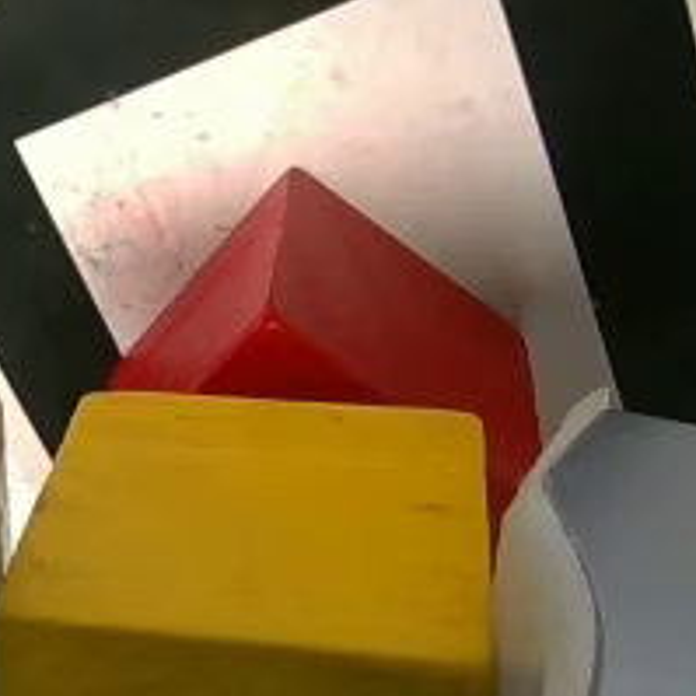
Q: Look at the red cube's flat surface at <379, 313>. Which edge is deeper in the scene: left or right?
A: right
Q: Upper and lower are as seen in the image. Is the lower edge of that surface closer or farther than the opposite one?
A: closer
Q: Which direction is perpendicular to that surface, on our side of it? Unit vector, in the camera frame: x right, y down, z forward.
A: x=0.63, y=-0.65, z=-0.41
